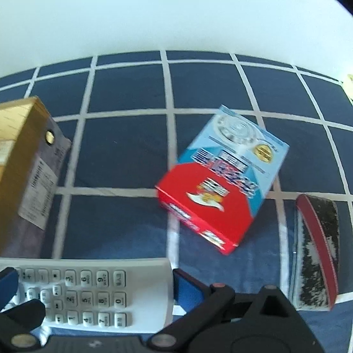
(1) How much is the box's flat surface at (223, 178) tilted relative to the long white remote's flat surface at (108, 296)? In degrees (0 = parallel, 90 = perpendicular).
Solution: 17°
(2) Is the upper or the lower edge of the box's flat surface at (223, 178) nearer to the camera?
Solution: lower
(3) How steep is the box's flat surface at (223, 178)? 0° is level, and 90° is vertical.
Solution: 1°
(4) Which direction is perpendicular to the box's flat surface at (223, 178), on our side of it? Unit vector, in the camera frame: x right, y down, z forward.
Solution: [-0.01, -0.45, -0.89]
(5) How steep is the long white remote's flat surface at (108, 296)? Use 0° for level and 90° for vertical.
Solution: 18°
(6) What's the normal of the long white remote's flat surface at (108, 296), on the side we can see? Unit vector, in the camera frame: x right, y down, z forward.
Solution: [0.10, -0.19, -0.98]
